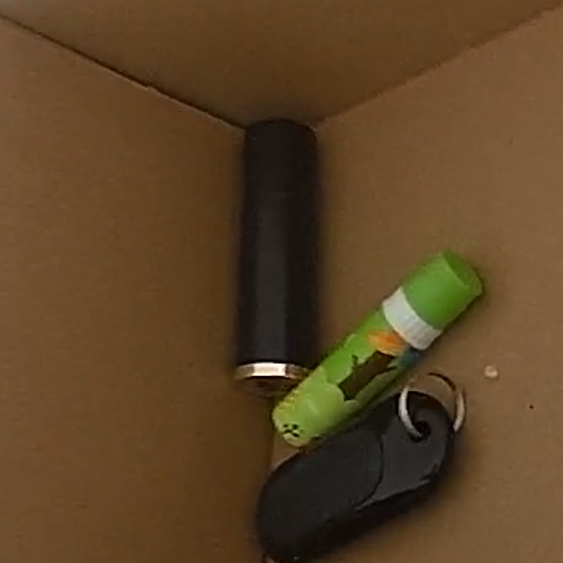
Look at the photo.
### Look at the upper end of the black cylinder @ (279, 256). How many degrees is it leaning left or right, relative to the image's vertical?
right by 2°

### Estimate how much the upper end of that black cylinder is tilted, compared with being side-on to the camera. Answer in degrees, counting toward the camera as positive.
-24

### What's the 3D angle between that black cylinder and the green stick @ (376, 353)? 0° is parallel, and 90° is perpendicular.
60°

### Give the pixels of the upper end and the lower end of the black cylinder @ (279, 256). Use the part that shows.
(282, 118) and (274, 394)

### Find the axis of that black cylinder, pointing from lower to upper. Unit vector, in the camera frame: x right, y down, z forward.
[0.03, -0.92, 0.38]

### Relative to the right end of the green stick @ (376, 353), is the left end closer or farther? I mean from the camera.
farther

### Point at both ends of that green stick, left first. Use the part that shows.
(281, 443) and (469, 262)

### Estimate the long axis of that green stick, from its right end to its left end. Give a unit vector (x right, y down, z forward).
[-0.65, 0.67, 0.36]

